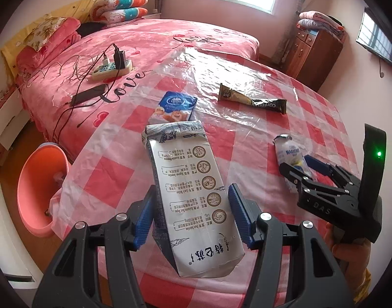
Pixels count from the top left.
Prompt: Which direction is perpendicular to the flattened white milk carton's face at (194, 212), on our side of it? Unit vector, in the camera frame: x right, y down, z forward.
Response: x=0.25, y=-0.52, z=-0.82

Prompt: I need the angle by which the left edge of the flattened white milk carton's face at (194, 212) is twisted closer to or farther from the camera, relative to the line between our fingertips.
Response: 13° closer

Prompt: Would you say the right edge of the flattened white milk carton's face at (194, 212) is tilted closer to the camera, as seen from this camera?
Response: no

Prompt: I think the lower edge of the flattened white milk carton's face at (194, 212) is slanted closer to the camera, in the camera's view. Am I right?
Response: yes

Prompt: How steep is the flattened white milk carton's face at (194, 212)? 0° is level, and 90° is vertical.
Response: 8°

